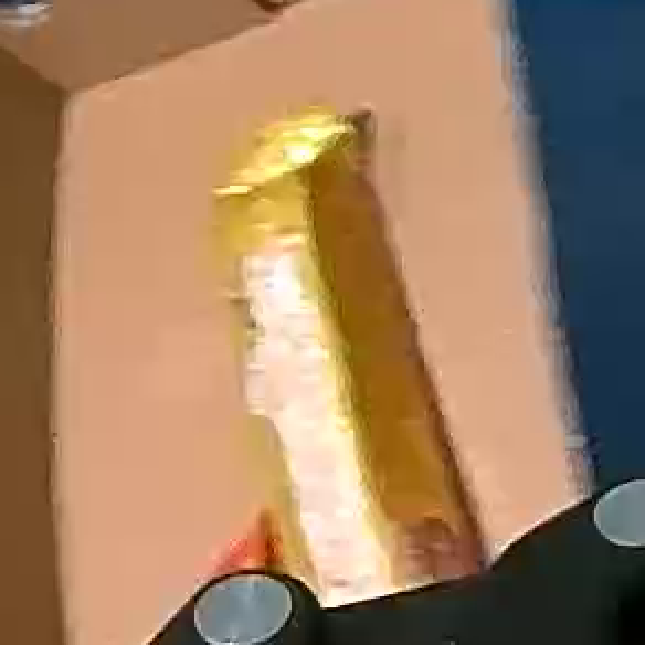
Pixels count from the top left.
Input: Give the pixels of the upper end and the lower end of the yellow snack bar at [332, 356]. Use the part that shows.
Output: [288, 116] and [394, 593]
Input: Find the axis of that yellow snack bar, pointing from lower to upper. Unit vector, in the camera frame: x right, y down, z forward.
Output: [-0.16, -0.87, 0.47]
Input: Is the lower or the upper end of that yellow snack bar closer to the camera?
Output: the lower end
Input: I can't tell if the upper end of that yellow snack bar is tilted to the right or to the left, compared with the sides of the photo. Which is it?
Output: to the left
